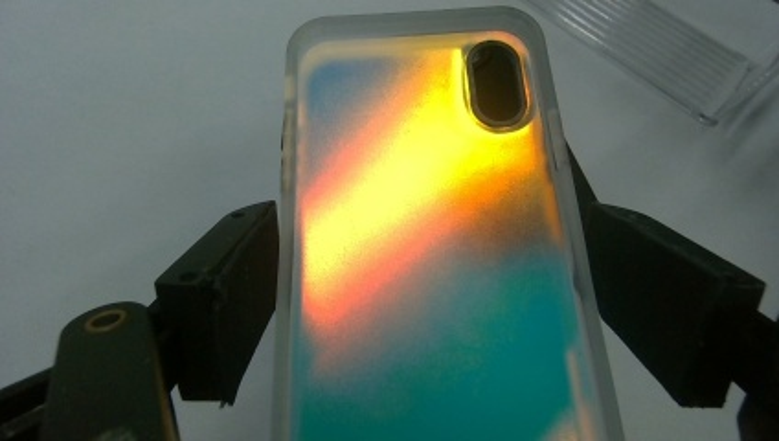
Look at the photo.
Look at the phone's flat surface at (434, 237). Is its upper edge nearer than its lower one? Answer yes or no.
No

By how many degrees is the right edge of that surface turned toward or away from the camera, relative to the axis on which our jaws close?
Toward by 4 degrees

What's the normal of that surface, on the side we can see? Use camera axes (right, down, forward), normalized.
(-0.07, -0.23, -0.97)

